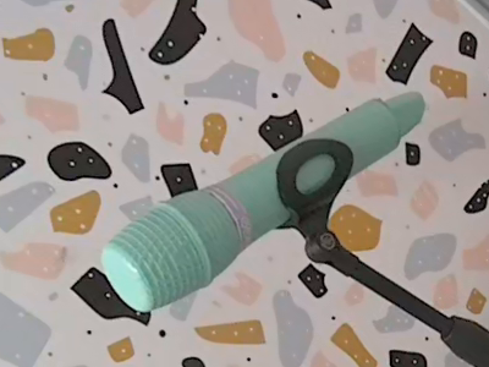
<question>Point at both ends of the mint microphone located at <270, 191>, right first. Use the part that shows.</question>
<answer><423, 97> and <114, 288></answer>
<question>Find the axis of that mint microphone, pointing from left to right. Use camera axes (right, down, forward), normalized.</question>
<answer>x=0.71, y=-0.41, z=0.58</answer>
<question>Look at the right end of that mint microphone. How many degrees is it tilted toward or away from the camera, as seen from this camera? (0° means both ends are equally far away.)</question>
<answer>Away by 38°</answer>
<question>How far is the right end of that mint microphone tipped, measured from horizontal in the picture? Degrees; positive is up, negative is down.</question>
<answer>32</answer>
